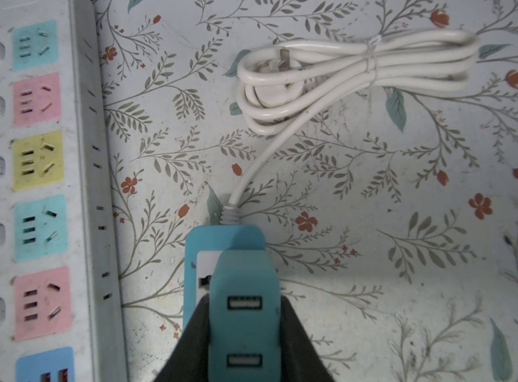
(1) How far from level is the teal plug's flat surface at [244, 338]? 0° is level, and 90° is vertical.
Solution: 6°.
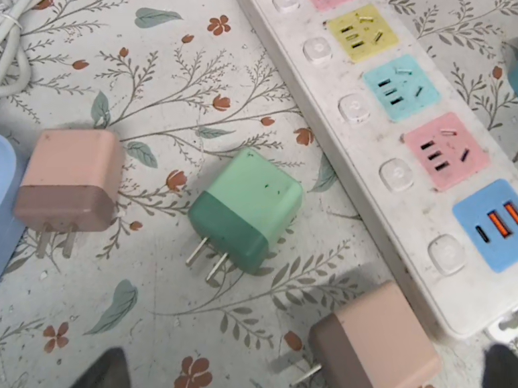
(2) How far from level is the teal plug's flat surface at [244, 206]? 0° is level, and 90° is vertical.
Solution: 2°.
